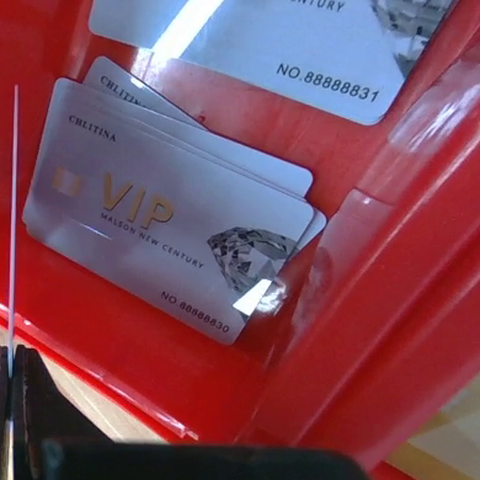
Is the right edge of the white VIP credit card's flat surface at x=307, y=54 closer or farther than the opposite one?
closer
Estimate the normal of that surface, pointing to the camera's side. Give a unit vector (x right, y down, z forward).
[-0.25, 0.30, -0.92]
